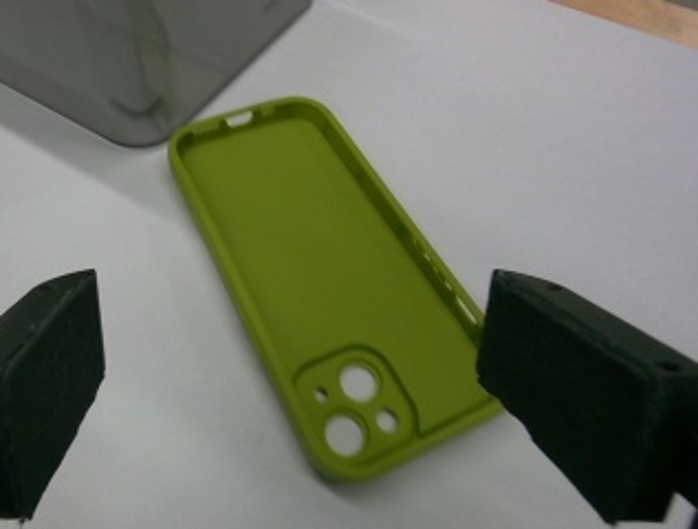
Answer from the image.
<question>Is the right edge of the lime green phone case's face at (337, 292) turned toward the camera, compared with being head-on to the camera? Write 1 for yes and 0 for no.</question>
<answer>0</answer>
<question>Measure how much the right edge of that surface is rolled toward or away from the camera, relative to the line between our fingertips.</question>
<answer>away by 2°</answer>
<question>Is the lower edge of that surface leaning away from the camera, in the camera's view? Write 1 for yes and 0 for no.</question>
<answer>0</answer>
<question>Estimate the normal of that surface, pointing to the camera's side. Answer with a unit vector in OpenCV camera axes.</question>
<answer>[0.21, -0.52, -0.83]</answer>
